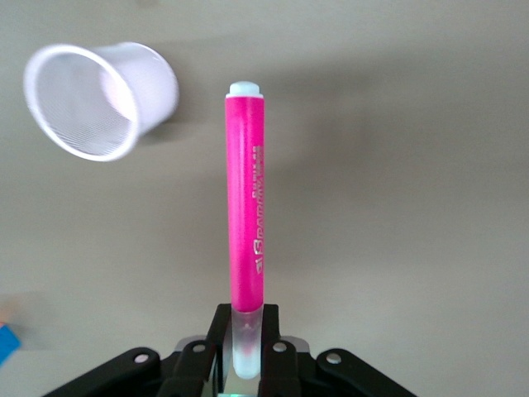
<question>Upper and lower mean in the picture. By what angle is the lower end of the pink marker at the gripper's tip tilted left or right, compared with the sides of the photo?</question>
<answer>1 degree right</answer>
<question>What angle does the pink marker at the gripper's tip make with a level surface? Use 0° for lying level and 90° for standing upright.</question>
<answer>16 degrees</answer>
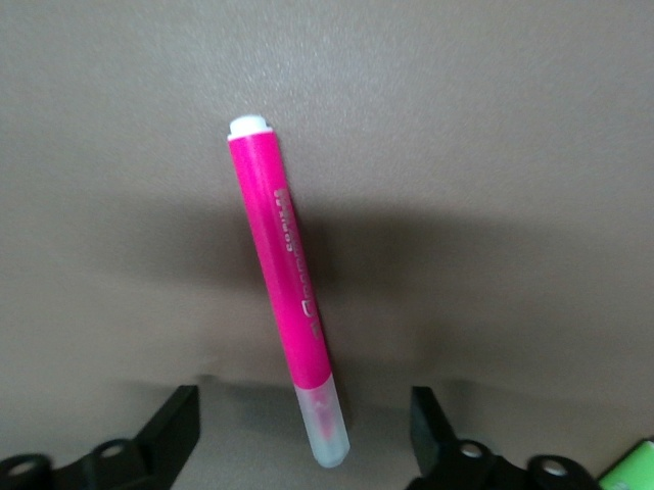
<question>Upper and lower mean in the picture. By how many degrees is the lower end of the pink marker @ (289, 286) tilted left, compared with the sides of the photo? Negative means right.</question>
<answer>-14</answer>
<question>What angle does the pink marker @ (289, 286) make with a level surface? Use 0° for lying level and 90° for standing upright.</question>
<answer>1 degree</answer>
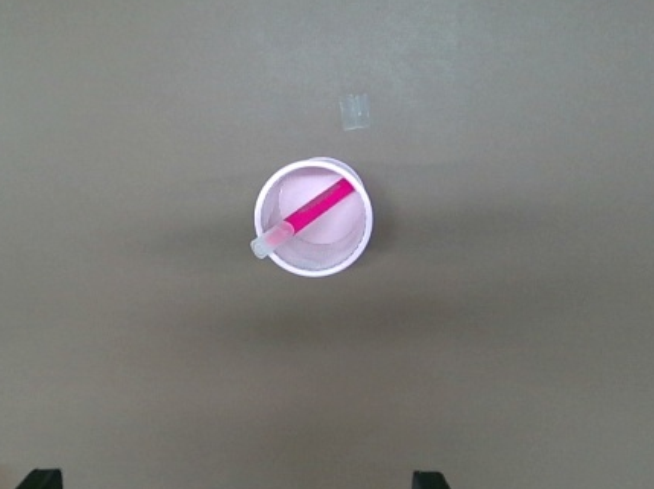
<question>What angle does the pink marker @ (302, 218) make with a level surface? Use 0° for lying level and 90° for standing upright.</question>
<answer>51 degrees</answer>
